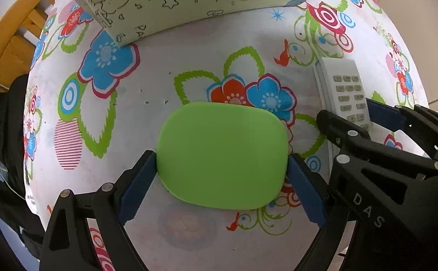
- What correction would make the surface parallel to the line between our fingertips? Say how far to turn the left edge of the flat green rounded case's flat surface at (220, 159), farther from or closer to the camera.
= turn it 1 deg closer to the camera
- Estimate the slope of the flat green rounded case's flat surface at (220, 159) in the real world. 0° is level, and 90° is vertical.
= 2 deg
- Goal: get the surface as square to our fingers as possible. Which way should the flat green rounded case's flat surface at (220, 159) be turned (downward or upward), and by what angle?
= turn it 27 deg down
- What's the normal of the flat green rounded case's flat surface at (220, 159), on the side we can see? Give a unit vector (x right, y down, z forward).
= x=-0.02, y=-0.03, z=-1.00
